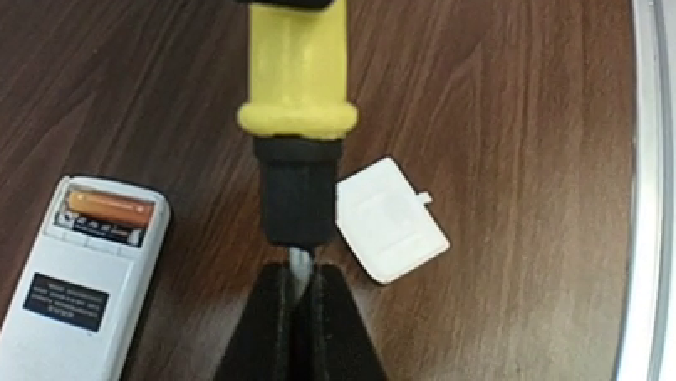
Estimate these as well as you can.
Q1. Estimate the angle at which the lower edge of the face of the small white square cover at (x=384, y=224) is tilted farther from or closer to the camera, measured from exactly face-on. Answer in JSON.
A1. {"direction": "closer", "degrees": 22}

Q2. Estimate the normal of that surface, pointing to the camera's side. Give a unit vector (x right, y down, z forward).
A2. [-0.02, -0.42, -0.91]

